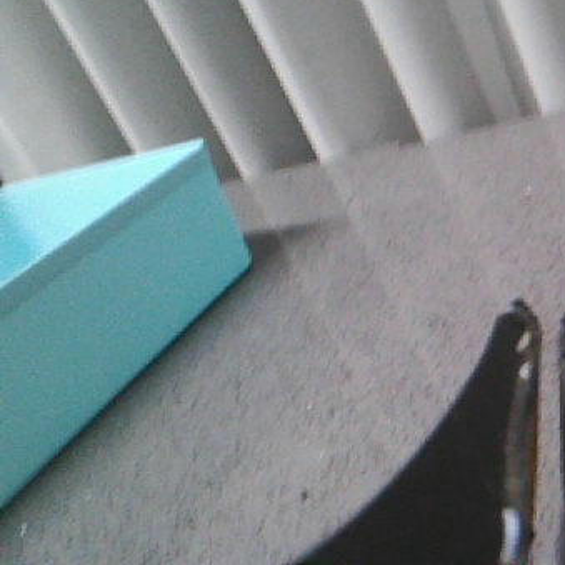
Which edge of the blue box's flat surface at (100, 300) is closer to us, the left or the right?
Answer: the left edge
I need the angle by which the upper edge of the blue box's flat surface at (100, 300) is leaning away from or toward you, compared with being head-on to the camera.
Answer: away from me by 2 degrees
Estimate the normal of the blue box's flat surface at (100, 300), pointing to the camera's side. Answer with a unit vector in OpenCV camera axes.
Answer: x=0.75, y=-0.05, z=-0.66
